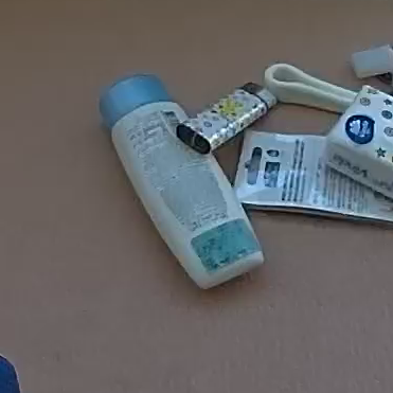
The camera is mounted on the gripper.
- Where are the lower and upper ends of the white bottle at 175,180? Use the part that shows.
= 235,279 and 117,80
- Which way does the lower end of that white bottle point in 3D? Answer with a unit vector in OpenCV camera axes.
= x=0.45, y=0.73, z=-0.52
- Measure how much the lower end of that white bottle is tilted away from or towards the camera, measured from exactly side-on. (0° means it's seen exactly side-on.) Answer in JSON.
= {"direction": "towards", "degrees": 35}
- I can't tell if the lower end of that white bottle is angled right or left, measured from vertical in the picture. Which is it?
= right
